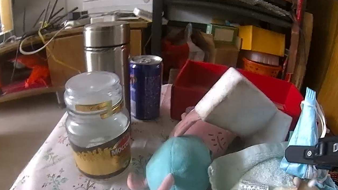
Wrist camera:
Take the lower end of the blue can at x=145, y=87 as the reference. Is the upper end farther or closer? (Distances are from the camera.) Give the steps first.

Ends: upper x=147, y=55; lower x=144, y=120
Axis, lower to upper (right, down, forward): x=0.10, y=-0.91, z=-0.41
Result: Closer

